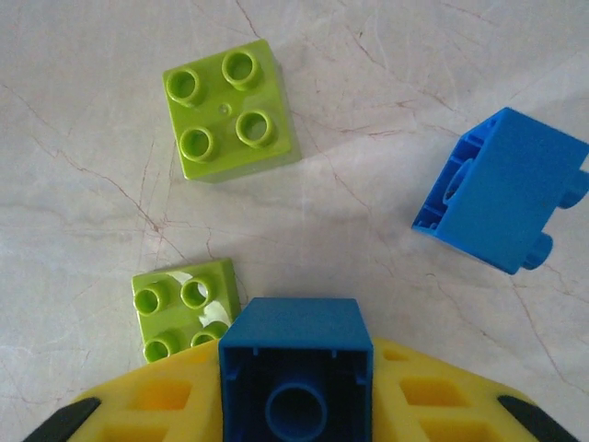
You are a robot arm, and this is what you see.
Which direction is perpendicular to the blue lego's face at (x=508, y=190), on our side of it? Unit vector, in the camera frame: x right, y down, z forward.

[-0.18, 0.01, -0.98]

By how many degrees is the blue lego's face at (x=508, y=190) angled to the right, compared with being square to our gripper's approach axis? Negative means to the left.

-11

